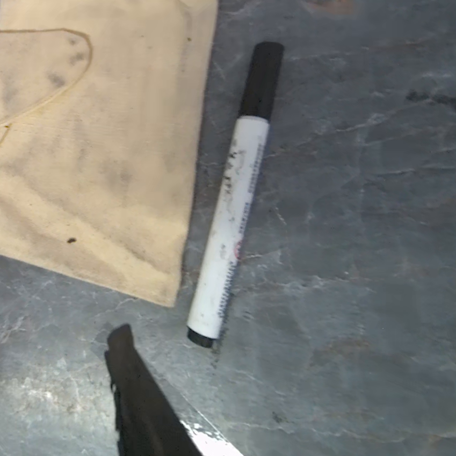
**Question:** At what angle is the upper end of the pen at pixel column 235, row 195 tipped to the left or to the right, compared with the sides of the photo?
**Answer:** 14° to the right

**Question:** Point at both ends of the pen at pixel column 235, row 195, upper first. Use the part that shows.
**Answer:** column 272, row 42 and column 199, row 345

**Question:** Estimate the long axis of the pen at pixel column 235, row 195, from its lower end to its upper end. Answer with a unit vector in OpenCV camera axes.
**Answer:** (0.26, -0.97, -0.03)

